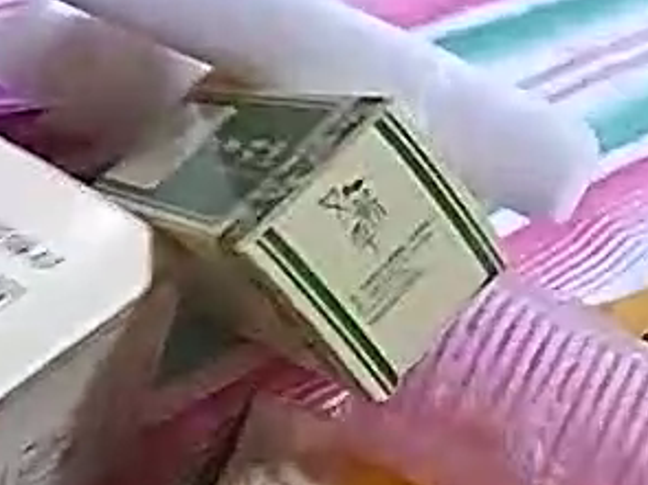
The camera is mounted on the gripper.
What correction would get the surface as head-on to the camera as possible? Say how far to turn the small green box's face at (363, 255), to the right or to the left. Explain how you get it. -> Normal (right, down, forward): (0.42, 0.11, -0.90)
Result: turn it to the left by 27°
